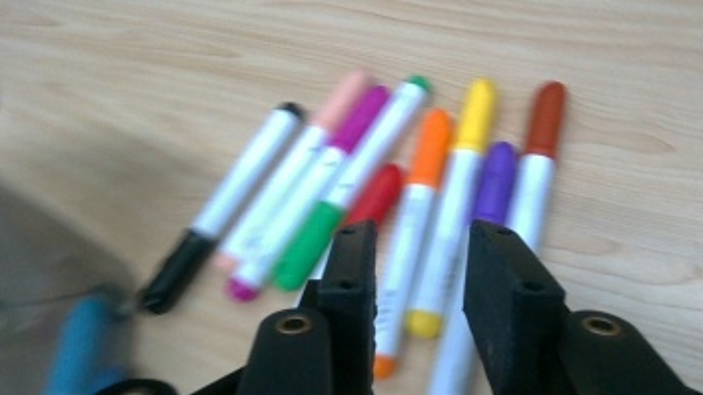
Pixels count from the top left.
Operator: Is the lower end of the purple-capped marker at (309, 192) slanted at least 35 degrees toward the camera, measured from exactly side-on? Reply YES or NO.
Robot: NO
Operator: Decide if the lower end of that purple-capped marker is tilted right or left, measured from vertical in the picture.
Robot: left
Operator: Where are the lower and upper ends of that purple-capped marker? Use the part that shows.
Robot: (235, 299) and (382, 85)
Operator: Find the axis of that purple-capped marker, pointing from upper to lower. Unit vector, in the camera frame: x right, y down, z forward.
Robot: [-0.53, 0.80, -0.27]
